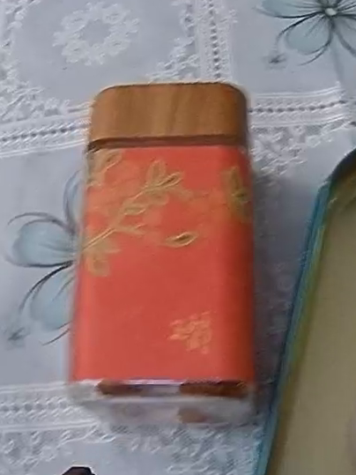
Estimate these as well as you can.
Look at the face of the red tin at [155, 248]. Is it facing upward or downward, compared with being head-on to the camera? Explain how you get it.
Normal (right, down, forward): [-0.10, -0.41, -0.90]
Result: Upward

